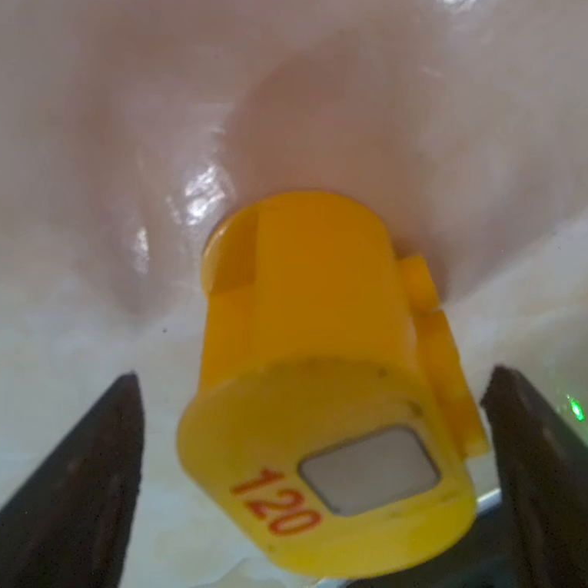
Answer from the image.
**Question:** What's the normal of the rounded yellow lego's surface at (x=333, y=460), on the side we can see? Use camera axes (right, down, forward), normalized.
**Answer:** (0.03, 0.71, -0.71)

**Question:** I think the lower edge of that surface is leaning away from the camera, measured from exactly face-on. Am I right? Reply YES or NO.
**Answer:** YES

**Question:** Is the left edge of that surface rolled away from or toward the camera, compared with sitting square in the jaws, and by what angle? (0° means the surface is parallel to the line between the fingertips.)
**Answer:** Toward by 3 degrees

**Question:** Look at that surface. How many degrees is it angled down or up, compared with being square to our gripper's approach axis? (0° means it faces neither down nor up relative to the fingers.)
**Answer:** 0 degrees

